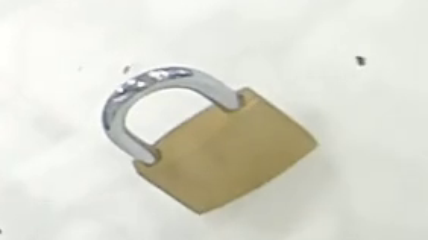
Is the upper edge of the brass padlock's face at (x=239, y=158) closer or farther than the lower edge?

closer

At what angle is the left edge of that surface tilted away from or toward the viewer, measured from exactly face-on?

16 deg toward the viewer

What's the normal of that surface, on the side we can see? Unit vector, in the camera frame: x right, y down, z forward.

x=0.22, y=0.59, z=-0.77

